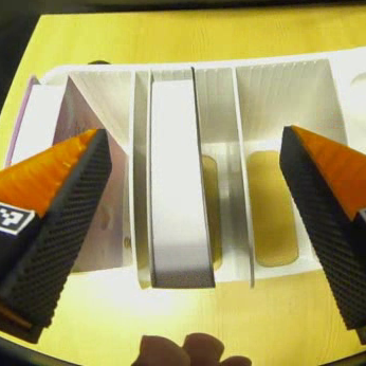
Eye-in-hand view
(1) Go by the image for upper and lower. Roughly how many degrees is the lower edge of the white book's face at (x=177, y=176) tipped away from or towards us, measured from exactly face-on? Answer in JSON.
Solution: {"direction": "towards", "degrees": 13}
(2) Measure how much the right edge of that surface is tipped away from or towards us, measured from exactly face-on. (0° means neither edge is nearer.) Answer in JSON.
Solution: {"direction": "towards", "degrees": 6}
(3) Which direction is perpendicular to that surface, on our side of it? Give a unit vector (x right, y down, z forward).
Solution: [-0.09, -0.19, -0.98]
